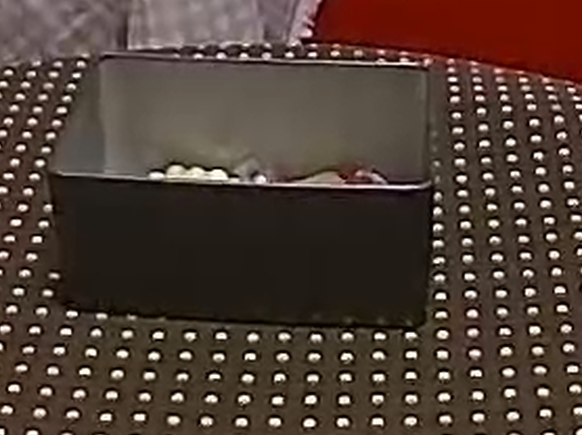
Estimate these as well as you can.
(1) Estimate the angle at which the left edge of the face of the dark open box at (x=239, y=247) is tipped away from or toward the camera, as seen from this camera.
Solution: away by 8 deg
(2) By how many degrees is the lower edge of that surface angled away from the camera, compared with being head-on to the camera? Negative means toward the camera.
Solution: 38
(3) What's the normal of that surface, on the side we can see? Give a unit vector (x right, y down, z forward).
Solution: x=-0.07, y=0.59, z=-0.80
